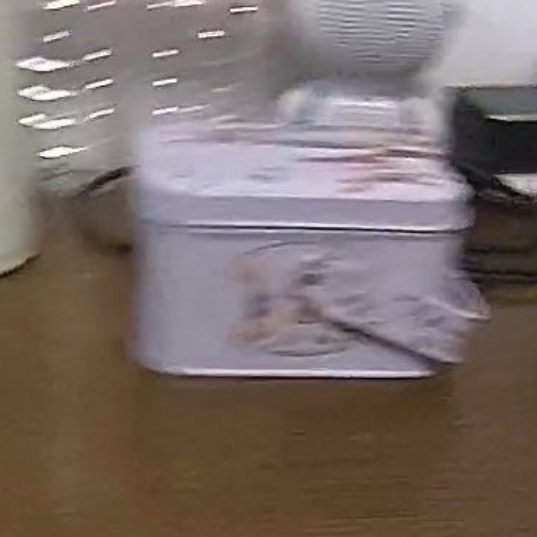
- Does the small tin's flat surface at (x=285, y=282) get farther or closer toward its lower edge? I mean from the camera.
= farther
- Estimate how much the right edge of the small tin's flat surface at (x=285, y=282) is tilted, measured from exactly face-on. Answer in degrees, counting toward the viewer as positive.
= -7
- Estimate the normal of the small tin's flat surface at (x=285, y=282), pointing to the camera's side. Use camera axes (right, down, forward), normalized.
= (0.11, 0.35, -0.93)
